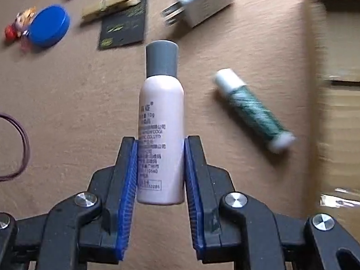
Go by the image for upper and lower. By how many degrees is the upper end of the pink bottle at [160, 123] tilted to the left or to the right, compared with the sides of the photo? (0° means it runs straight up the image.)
Right by 1°.

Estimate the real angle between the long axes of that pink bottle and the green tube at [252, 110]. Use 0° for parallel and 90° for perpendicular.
35°.

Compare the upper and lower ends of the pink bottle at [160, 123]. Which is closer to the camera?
Lower.

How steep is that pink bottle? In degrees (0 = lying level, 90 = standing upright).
2°.

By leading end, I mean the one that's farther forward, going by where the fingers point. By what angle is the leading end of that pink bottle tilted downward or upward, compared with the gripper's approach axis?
Up by 49°.

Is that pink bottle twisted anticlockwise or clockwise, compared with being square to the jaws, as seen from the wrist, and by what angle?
Clockwise by 1°.

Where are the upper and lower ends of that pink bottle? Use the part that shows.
[161, 40] and [158, 205]

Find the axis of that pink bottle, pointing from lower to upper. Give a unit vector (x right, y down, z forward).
(0.00, -0.97, 0.23)

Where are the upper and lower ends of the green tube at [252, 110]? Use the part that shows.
[216, 72] and [286, 150]

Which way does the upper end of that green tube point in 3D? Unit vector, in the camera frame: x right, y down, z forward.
(-0.56, -0.76, 0.34)

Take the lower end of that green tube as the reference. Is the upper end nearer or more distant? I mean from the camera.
More distant.

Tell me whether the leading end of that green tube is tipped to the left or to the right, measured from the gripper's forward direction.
Left.

